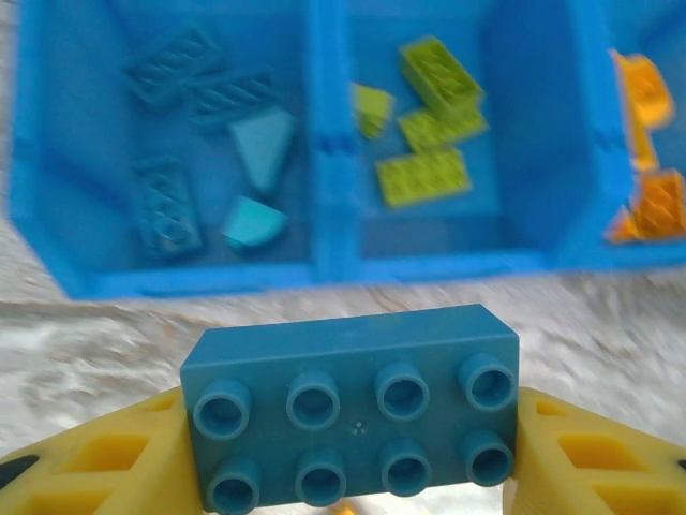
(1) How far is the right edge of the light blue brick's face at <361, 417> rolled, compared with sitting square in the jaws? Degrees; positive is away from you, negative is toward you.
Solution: 4
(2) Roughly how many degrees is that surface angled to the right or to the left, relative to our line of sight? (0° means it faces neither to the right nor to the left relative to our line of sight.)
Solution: 5° right.
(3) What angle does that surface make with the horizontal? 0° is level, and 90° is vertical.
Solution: 16°.
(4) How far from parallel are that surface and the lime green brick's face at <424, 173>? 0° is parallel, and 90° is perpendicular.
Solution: 14°.
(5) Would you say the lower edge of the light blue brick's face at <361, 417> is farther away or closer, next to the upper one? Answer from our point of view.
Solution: Farther away.
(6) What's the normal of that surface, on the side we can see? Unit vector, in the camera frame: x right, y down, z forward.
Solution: [0.04, 0.14, -0.99]
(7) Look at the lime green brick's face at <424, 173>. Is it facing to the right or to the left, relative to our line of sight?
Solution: Right.
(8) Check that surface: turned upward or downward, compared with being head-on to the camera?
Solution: Up.
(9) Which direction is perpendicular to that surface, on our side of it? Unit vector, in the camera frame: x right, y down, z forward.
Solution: [0.11, -0.09, -0.99]
